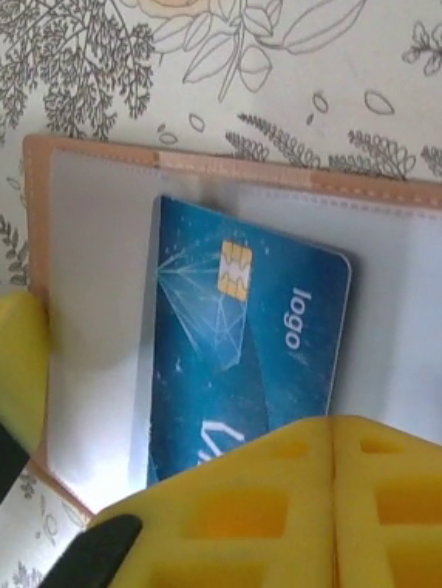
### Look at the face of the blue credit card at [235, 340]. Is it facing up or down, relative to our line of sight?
down

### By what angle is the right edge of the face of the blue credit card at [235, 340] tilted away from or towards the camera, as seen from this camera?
43° towards

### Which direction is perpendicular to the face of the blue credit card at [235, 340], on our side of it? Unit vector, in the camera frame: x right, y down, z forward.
[-0.69, 0.16, -0.71]

